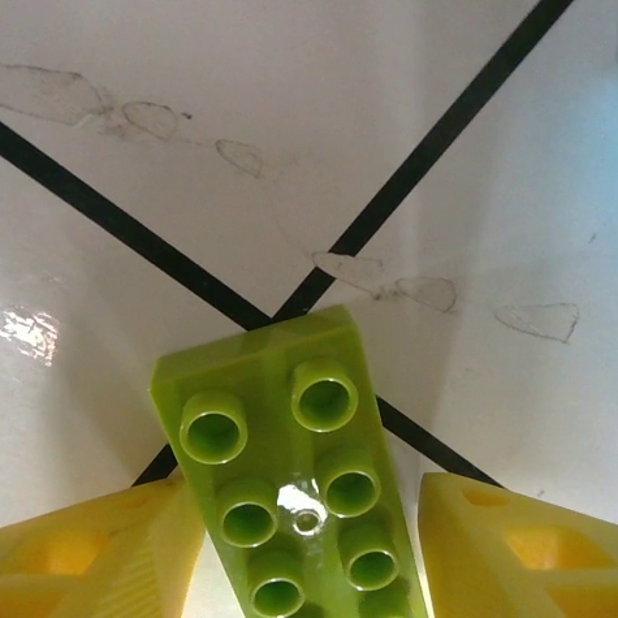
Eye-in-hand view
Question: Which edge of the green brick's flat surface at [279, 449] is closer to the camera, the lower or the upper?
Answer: Upper.

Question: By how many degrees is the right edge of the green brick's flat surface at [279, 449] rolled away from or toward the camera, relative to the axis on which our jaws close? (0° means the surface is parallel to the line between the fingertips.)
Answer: 5° away.

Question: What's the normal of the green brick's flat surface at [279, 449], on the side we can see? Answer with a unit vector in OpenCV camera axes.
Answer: (0.10, 0.33, -0.94)

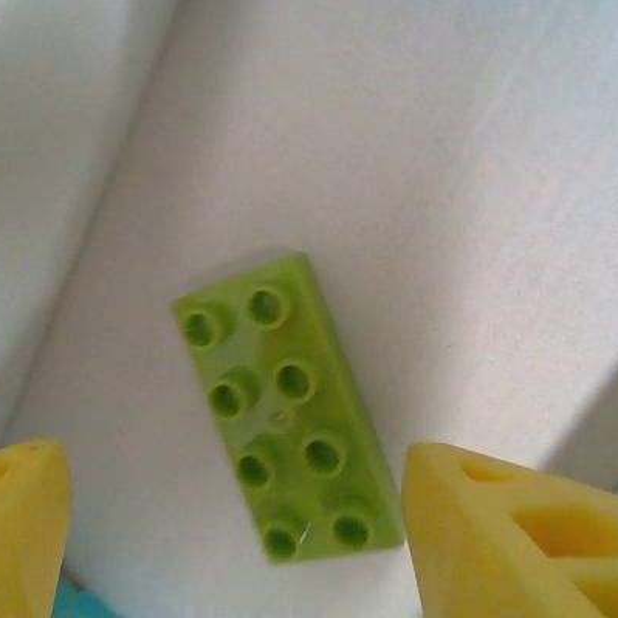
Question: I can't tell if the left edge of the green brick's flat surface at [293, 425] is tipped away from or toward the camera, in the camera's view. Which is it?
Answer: Away.

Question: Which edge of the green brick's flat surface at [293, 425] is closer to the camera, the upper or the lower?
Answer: Upper.

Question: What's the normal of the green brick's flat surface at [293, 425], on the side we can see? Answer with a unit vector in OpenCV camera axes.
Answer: (-0.25, 0.18, -0.95)

